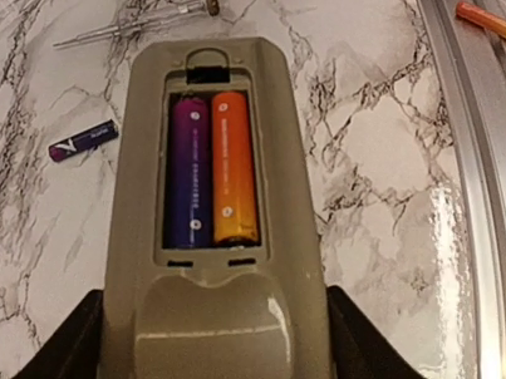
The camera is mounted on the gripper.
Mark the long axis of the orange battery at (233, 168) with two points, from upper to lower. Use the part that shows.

(230, 92) and (236, 245)

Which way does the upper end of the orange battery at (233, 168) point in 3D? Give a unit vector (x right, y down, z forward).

x=-0.06, y=-0.87, z=0.49

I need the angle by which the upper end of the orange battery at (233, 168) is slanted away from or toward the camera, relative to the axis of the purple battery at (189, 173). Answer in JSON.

{"direction": "away", "degrees": 1}

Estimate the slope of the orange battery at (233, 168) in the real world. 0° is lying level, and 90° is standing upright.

1 degree

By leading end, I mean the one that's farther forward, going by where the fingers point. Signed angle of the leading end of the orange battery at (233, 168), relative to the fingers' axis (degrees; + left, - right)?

0

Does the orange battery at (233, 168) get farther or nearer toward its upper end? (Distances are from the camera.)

farther

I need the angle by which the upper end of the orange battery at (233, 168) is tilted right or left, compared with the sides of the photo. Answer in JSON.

{"direction": "left", "degrees": 2}

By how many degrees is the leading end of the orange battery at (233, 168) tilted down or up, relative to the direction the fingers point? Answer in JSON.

{"direction": "up", "degrees": 23}

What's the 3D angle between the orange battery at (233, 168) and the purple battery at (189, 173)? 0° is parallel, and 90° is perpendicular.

1 degree

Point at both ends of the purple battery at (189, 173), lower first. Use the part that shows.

(187, 248) and (190, 98)

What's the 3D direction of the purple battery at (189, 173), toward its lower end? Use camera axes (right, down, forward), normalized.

x=0.07, y=0.88, z=-0.48

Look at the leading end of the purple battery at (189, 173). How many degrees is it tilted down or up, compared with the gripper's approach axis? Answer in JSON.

{"direction": "up", "degrees": 24}

